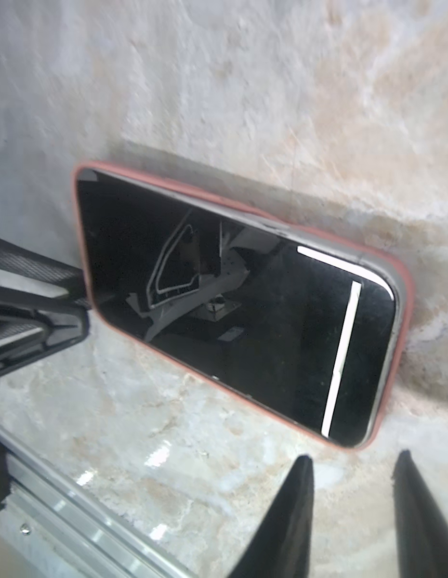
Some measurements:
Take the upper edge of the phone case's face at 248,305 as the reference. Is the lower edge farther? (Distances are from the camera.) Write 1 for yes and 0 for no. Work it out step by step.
Normal (right, down, forward): x=-0.67, y=0.29, z=-0.68
Result: 1
